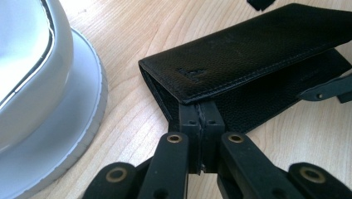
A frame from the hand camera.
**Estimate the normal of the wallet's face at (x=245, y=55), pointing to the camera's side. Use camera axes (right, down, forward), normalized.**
x=-0.15, y=-0.72, z=-0.67

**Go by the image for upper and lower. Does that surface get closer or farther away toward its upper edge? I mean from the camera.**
Farther away.

